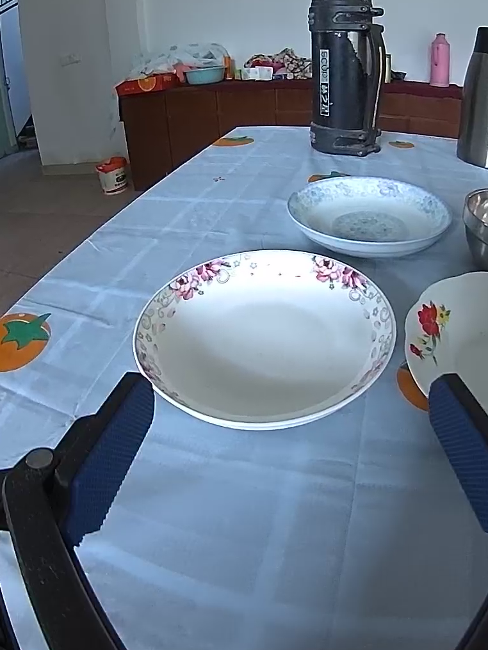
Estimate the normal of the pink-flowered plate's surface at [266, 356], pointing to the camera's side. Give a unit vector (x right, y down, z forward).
(-0.11, -0.75, -0.65)
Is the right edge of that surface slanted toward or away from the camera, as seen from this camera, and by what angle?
6 degrees toward.
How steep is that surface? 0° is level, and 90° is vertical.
0 degrees.
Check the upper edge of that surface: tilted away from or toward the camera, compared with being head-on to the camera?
Away.
